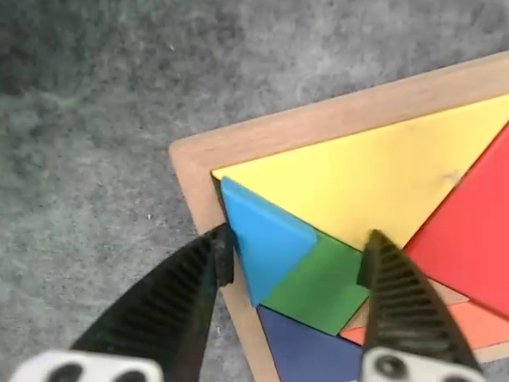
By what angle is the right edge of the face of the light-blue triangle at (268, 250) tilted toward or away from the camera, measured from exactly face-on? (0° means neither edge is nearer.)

3 degrees away

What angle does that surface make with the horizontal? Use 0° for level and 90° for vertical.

7 degrees

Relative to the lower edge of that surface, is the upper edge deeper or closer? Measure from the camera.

closer

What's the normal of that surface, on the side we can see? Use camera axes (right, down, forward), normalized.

(0.01, 0.52, -0.85)

